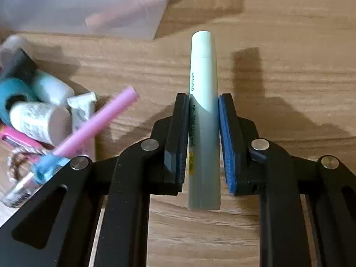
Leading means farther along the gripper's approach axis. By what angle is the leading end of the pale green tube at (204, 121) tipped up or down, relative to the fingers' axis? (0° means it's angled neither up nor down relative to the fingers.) 36 degrees up
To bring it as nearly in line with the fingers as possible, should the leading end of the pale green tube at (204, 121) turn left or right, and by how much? 0 degrees
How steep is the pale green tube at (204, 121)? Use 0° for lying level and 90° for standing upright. 3 degrees
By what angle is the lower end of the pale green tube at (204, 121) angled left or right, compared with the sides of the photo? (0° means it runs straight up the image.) 1 degree right
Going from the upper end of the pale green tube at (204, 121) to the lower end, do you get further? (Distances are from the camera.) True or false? false
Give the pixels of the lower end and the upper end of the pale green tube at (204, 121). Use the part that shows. (205, 209) and (202, 31)
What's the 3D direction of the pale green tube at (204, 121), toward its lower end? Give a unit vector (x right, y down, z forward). x=-0.04, y=0.96, z=-0.29
